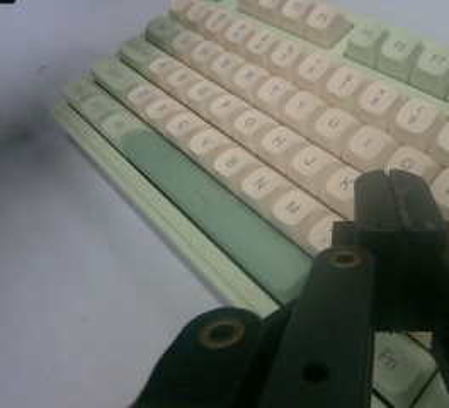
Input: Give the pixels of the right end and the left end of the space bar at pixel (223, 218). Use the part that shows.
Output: (301, 290) and (134, 136)
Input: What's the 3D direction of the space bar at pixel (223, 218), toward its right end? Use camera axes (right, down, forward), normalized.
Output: (0.54, 0.51, -0.67)
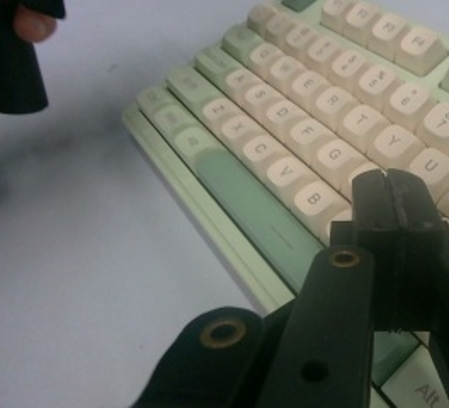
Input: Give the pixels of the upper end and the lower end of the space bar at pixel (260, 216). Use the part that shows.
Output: (204, 152) and (314, 276)
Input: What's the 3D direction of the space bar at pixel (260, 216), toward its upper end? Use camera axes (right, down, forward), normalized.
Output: (-0.44, -0.57, 0.69)
